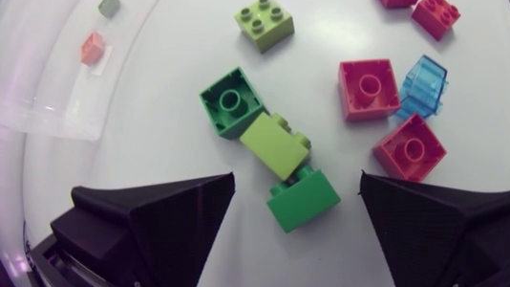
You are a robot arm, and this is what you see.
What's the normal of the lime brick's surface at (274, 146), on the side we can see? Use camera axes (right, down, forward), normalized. [-0.26, -0.13, -0.96]
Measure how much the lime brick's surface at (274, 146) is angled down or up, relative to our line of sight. 6 degrees up
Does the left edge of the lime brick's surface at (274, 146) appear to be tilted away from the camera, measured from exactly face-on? Yes
